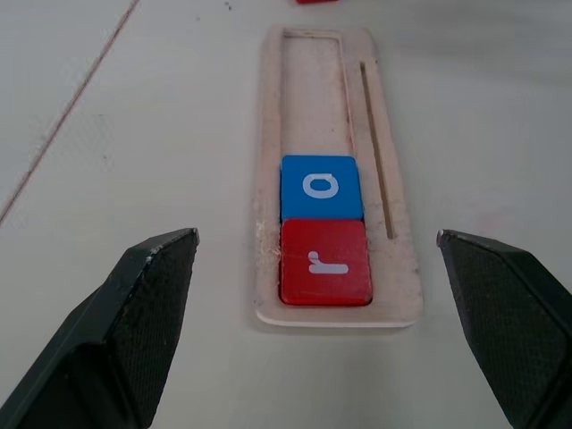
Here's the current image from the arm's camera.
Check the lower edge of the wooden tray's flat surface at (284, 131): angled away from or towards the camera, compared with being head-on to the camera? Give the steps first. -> Normal (right, down, forward): (0.06, -0.51, -0.86)
Result: towards the camera
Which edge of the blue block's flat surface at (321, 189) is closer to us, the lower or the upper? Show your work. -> Normal (right, down, forward): (0.02, -0.53, -0.85)
Result: the lower edge
